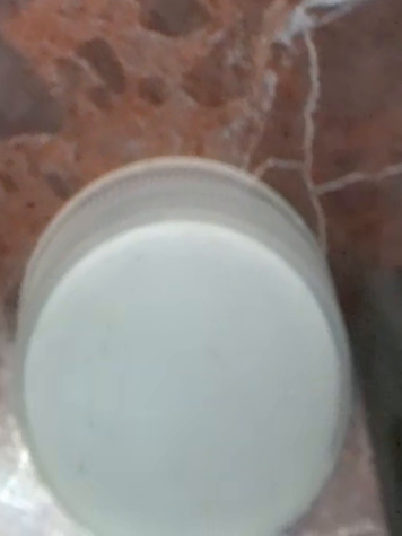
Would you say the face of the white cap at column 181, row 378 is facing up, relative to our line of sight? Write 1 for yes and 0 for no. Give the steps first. Normal (right, down, forward): x=0.03, y=0.49, z=-0.87
Result: 0
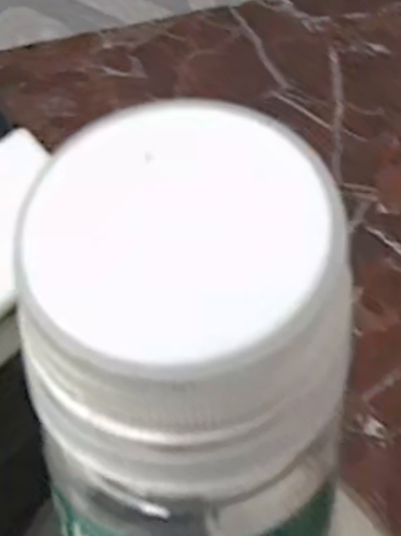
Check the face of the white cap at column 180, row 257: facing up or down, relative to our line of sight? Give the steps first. Normal (right, down, forward): x=-0.05, y=-0.60, z=-0.80
Result: Up
